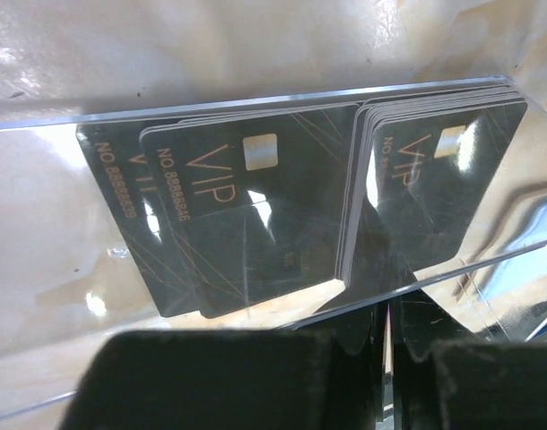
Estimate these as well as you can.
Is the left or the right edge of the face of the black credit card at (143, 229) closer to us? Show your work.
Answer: Normal (right, down, forward): (-0.19, 0.71, -0.68)
Result: The right edge.
